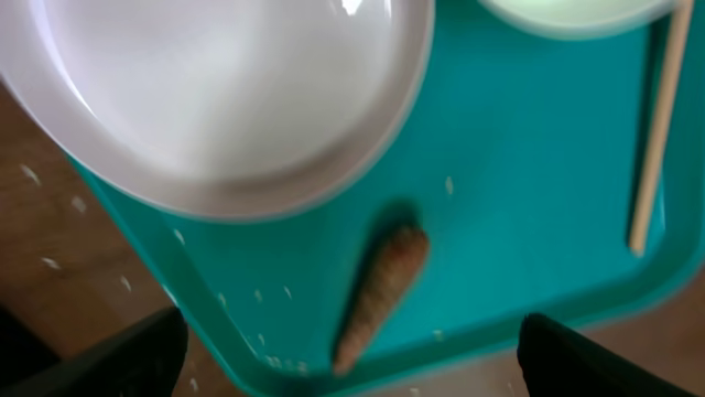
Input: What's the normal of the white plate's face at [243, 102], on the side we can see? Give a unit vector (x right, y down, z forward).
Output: x=0.09, y=0.44, z=-0.89
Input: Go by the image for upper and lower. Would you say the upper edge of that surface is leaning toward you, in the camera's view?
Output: yes
